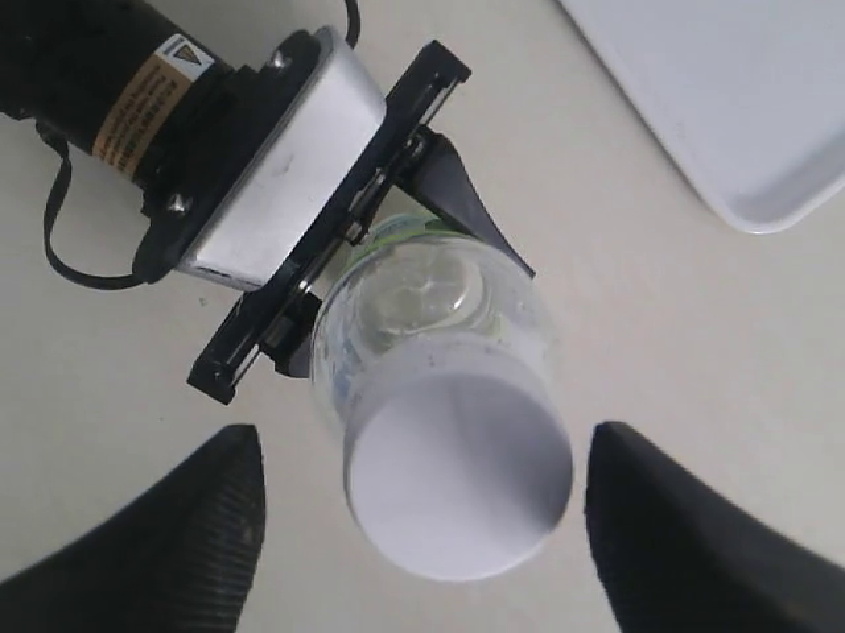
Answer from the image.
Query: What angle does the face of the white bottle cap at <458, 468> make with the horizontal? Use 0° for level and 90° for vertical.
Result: 3°.
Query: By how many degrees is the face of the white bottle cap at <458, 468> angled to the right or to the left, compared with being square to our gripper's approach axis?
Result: 0°.
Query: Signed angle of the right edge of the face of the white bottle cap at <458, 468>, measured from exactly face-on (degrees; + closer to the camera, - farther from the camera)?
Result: -4
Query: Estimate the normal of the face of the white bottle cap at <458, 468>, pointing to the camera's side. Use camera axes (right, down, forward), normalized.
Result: (0.02, 0.05, -1.00)
